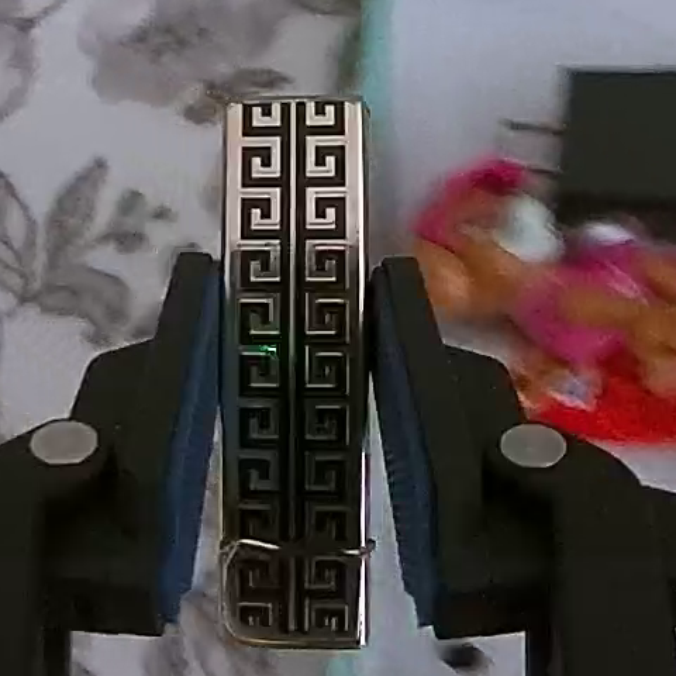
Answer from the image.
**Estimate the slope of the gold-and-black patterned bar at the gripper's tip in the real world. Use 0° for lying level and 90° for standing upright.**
8°

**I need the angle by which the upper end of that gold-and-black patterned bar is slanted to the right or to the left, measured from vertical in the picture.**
to the right by 3°

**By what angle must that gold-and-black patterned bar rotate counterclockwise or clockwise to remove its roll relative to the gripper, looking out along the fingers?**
turn it counterclockwise by 3°

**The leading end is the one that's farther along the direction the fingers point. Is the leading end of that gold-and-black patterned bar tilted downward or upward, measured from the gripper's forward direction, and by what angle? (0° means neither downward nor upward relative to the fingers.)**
upward by 54°

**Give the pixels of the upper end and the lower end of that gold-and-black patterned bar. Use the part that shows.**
(x=307, y=98) and (x=280, y=647)

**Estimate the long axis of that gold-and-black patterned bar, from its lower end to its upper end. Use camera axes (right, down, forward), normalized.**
[0.04, -1.00, 0.03]

